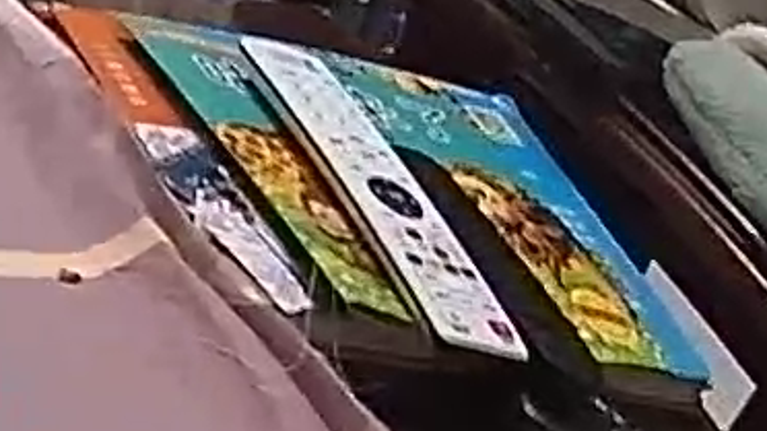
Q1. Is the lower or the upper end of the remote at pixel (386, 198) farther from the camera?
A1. upper

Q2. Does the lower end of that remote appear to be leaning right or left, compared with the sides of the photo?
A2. right

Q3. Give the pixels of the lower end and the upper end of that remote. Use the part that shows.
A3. (500, 375) and (259, 31)

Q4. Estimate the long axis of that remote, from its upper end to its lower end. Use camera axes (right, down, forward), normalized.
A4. x=0.42, y=0.60, z=-0.68

